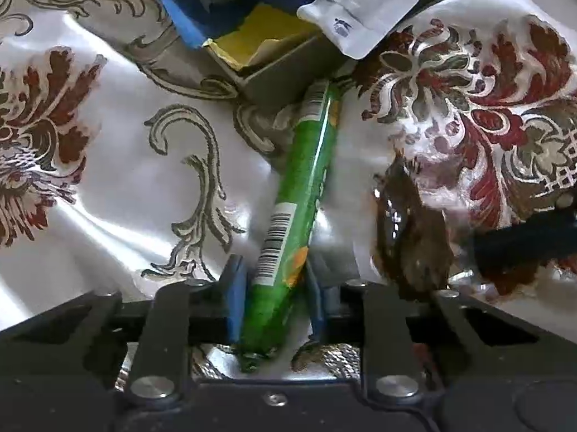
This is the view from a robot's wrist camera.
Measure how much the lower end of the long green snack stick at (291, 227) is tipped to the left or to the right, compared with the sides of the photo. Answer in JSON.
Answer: {"direction": "left", "degrees": 15}
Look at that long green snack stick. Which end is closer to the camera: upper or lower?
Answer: lower
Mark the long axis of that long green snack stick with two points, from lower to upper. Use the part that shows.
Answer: (250, 372) and (328, 80)
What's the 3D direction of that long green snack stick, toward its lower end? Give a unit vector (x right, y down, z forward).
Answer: (-0.23, 0.85, -0.47)
